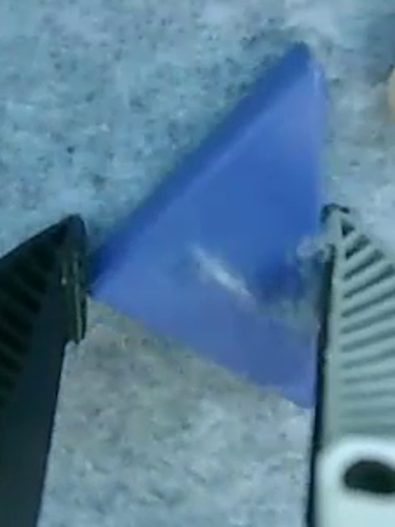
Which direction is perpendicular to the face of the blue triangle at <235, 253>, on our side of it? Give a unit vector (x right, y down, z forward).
(0.06, 0.61, -0.79)

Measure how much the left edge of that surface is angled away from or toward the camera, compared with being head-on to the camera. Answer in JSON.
{"direction": "toward", "degrees": 7}

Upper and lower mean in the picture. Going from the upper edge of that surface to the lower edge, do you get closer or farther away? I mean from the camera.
farther away

